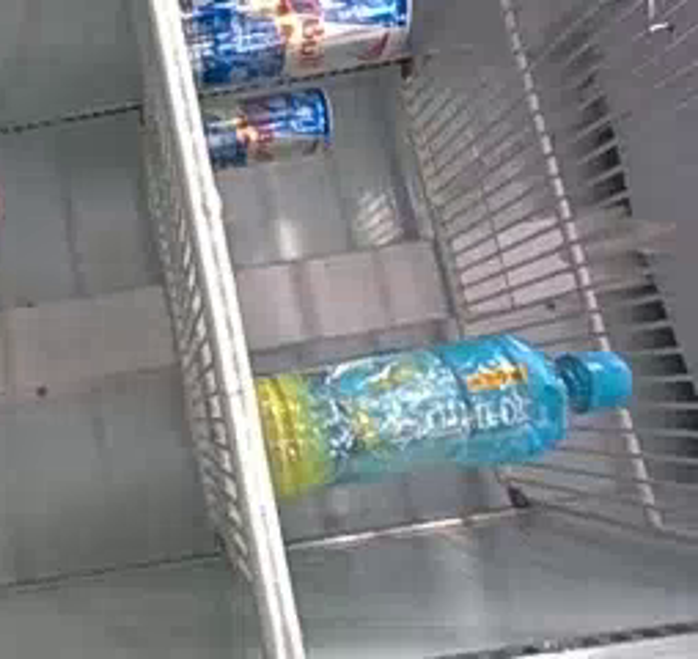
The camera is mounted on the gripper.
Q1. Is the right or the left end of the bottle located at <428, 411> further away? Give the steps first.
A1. Ends: right <635, 386>; left <264, 431>
Axis, left to right (right, down, forward): x=0.94, y=-0.12, z=0.33
Result: right

